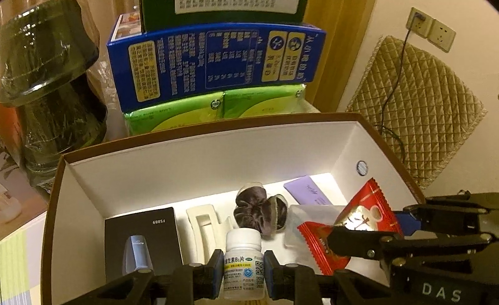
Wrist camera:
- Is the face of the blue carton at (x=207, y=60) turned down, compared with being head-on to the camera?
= yes
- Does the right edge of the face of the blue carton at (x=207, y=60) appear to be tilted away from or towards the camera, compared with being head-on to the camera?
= away from the camera
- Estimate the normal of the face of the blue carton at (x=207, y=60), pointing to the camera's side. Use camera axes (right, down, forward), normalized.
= (0.41, 0.67, -0.62)
